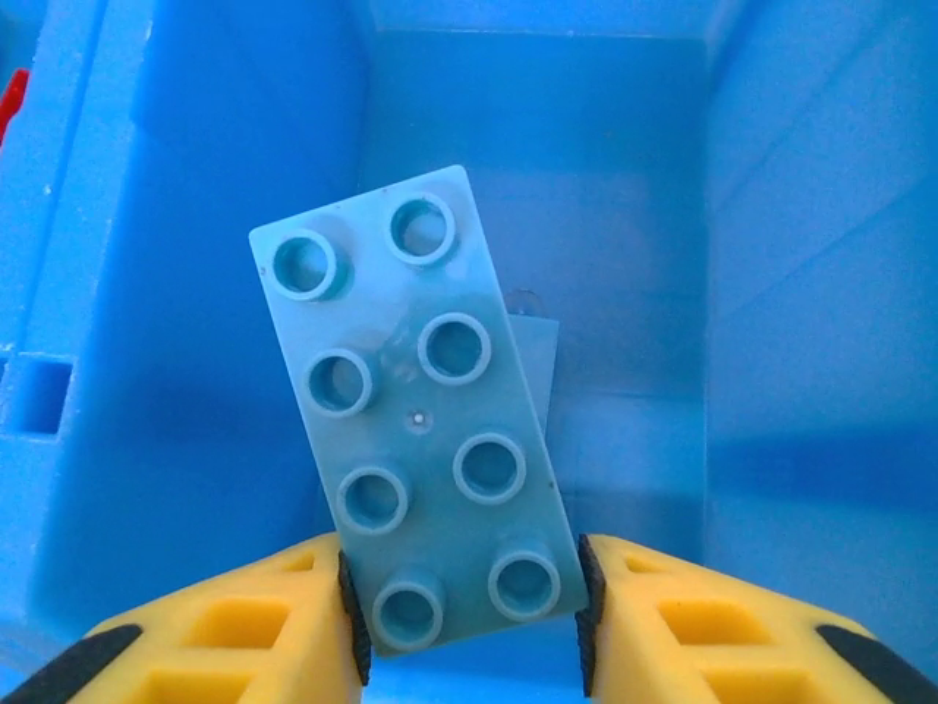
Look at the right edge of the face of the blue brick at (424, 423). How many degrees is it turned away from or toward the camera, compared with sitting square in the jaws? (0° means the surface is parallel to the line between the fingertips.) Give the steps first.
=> Normal (right, down, forward): [-0.02, 0.05, -1.00]
Line between the fingertips: [1.00, 0.00, -0.01]
Result: 1 degree toward the camera
